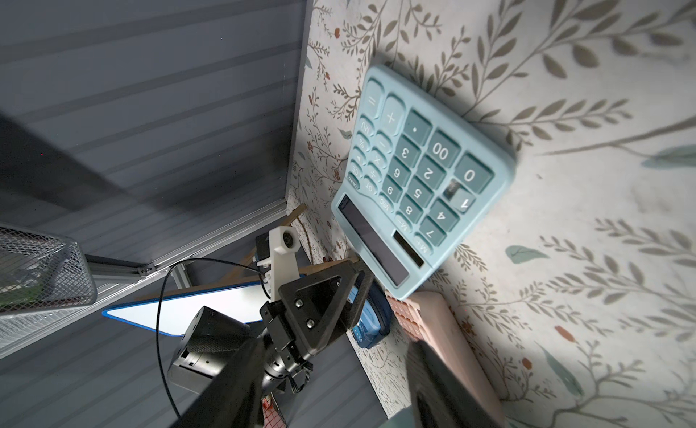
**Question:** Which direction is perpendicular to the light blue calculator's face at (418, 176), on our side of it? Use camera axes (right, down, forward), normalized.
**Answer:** [-0.79, 0.38, -0.48]

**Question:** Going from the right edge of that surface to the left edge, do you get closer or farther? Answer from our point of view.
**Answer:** Farther

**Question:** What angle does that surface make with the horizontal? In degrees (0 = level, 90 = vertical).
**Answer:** 7 degrees

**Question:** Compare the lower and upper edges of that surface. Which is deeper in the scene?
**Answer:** The lower edge

